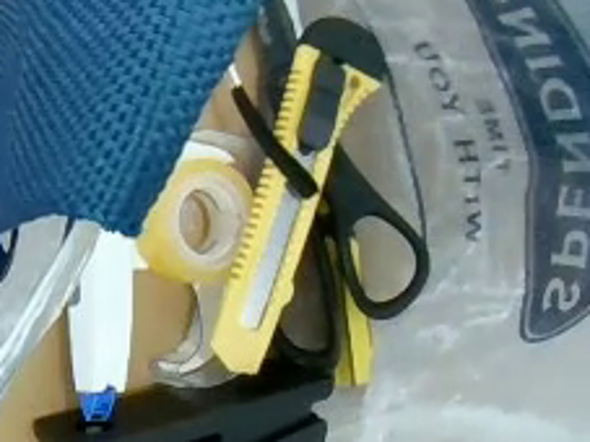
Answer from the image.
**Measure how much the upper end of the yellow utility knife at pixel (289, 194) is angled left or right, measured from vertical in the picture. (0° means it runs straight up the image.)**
18 deg right

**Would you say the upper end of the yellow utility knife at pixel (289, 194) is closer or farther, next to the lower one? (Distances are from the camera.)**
farther

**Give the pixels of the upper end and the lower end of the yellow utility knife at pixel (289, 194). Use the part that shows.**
(342, 18) and (227, 368)

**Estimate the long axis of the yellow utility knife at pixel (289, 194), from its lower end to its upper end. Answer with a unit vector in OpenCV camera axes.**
x=0.34, y=-0.93, z=0.12

